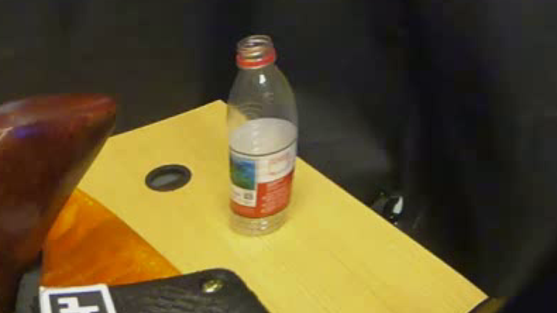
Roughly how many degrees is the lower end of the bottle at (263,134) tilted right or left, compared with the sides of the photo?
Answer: right by 1 deg
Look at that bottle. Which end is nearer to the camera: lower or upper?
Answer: upper
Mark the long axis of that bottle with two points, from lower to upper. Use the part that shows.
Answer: (258,233) and (255,35)
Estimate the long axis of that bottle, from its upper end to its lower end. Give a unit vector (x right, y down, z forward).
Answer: x=0.03, y=0.85, z=0.53
